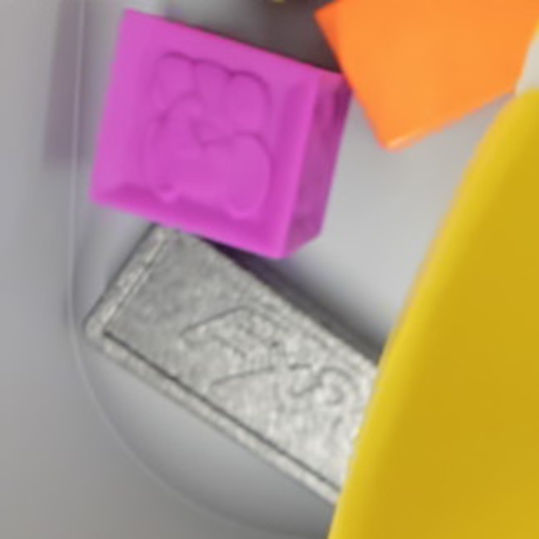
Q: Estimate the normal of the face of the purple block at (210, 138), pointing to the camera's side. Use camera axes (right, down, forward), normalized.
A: x=-0.27, y=0.14, z=-0.95
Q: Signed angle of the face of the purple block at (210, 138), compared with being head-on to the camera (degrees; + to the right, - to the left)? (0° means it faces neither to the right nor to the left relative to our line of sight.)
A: -19
